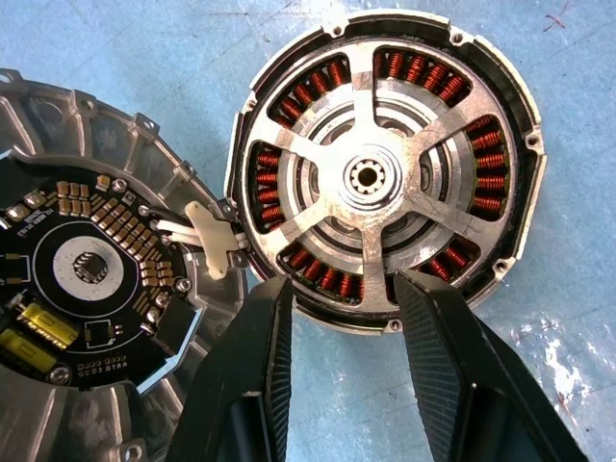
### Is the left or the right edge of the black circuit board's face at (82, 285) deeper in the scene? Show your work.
Normal (right, down, forward): x=0.75, y=-0.35, z=-0.55
Result: the right edge

